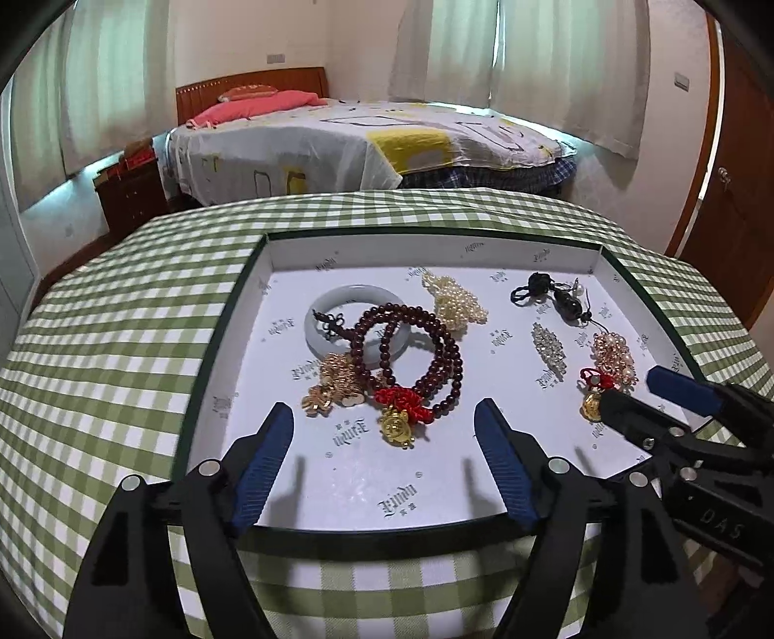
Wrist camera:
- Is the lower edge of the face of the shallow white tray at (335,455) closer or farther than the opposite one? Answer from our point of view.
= Closer
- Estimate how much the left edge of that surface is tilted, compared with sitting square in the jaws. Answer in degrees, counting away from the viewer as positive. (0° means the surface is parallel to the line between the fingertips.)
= -1
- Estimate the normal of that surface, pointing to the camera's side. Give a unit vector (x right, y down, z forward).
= [0.04, -0.72, -0.69]
